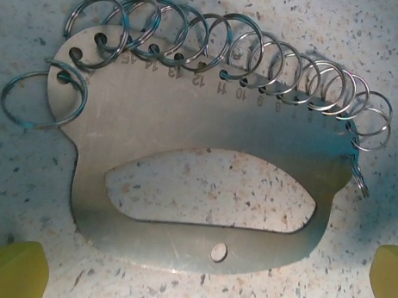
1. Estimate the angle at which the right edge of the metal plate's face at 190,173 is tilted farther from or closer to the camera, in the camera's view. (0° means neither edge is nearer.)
farther from the camera by 28 deg
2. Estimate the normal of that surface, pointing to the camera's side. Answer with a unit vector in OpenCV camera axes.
[0.48, 0.04, -0.88]
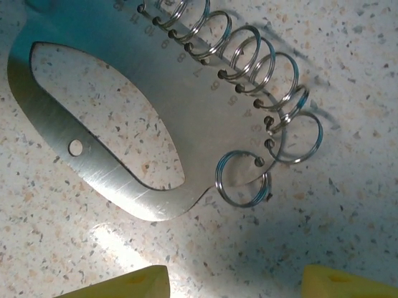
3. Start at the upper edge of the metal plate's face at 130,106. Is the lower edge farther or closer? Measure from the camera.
closer
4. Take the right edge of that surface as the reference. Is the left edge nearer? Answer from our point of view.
no
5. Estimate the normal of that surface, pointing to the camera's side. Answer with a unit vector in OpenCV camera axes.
[-0.28, -0.10, -0.95]
